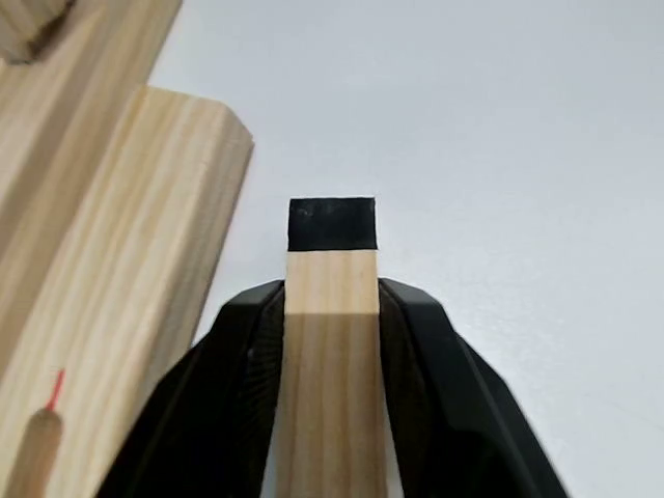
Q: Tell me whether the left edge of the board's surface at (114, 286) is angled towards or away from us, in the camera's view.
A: away
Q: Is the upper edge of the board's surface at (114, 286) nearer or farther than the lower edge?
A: farther
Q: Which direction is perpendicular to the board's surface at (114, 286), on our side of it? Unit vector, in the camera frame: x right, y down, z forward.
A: x=-0.13, y=-0.35, z=-0.93
